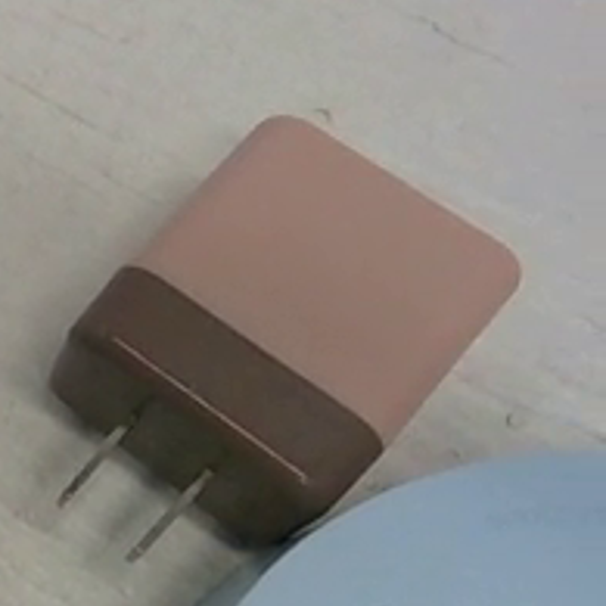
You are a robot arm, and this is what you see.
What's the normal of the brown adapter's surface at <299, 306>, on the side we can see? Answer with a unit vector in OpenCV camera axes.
[0.29, -0.40, -0.87]
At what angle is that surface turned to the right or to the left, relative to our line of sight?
19° right
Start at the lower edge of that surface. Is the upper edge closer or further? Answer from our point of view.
further
